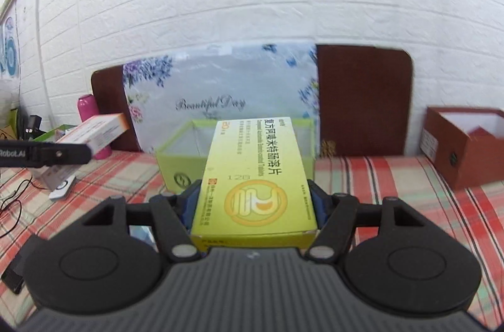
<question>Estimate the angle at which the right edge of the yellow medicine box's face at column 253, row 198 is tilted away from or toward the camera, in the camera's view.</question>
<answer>toward by 6 degrees</answer>
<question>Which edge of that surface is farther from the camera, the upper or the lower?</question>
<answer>upper</answer>
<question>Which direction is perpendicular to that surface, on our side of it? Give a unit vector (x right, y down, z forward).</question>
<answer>(-0.09, -0.73, -0.68)</answer>
